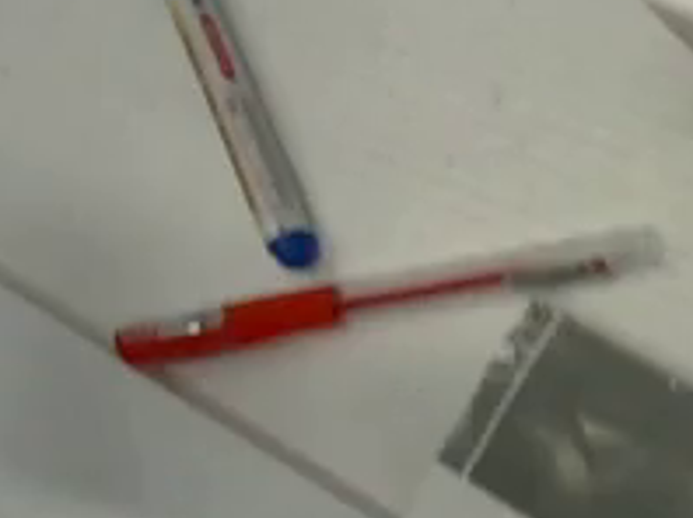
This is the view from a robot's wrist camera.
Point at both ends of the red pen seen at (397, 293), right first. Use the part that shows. (660, 244) and (116, 347)
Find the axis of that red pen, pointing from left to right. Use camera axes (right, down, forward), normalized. [0.87, -0.20, -0.44]
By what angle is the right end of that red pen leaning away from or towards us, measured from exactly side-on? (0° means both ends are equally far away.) towards by 26°
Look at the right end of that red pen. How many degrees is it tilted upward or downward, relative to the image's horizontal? up by 11°
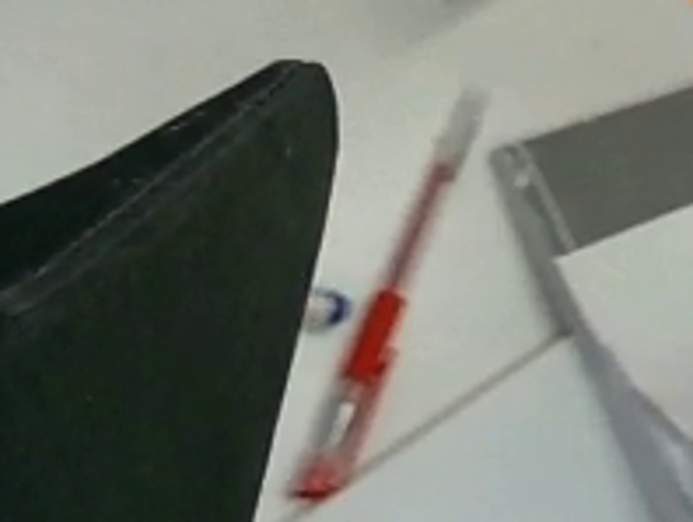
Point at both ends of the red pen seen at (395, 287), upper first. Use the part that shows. (471, 89) and (312, 503)
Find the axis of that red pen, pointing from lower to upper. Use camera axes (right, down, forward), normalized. [0.34, -0.85, 0.42]
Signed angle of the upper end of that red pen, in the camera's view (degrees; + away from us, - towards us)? 25
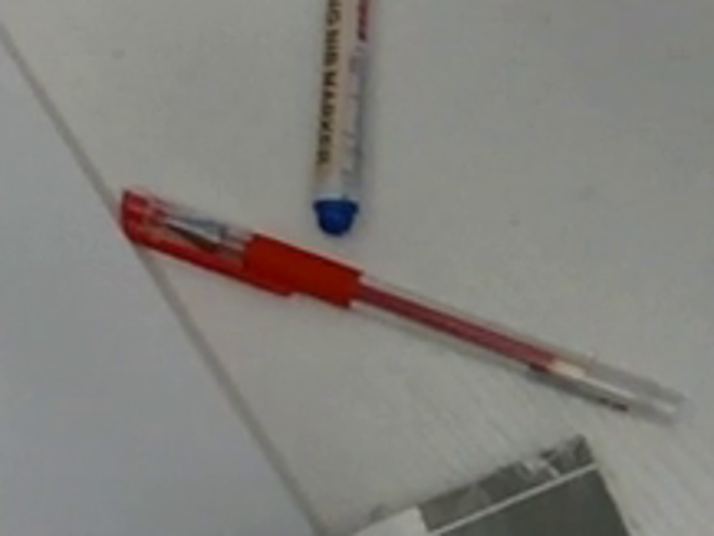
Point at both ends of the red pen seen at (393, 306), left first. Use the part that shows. (118, 209) and (681, 408)
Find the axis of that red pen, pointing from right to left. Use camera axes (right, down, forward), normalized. [-0.94, -0.34, 0.06]
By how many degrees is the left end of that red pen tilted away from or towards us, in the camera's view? away by 1°
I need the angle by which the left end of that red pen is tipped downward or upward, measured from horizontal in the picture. up by 20°
